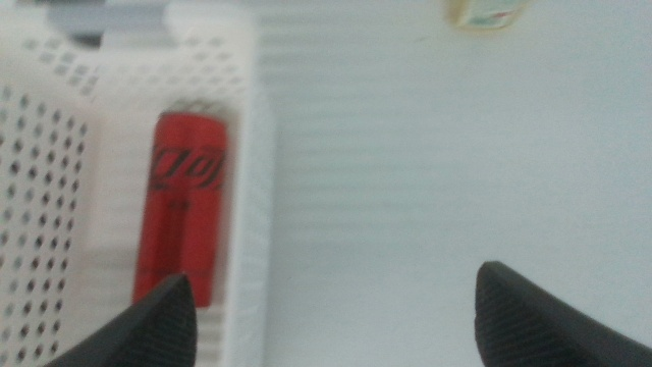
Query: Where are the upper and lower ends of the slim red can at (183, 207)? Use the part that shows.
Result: (195, 112) and (171, 306)
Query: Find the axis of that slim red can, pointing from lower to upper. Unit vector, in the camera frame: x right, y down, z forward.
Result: (0.07, -0.98, 0.17)
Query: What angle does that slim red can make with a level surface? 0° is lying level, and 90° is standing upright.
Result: 3 degrees.
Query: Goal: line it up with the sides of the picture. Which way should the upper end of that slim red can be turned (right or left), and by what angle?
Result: Turn it left by 7 degrees.
